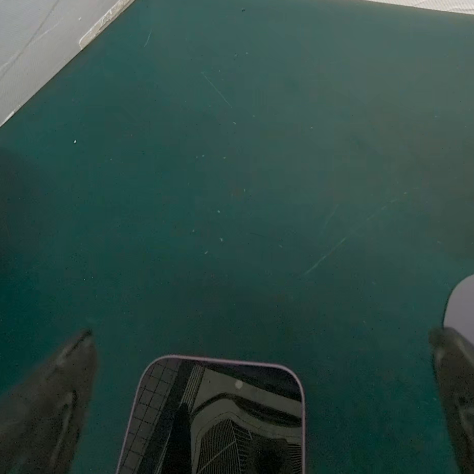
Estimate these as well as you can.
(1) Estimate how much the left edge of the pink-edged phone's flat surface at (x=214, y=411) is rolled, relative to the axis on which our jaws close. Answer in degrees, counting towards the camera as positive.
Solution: 0
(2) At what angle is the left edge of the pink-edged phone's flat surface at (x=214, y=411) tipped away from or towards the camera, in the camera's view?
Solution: 7° away.
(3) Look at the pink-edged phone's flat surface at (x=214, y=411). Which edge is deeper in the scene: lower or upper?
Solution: Upper.
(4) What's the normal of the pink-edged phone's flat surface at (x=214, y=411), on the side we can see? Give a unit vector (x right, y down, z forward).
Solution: [-0.07, -0.52, -0.85]
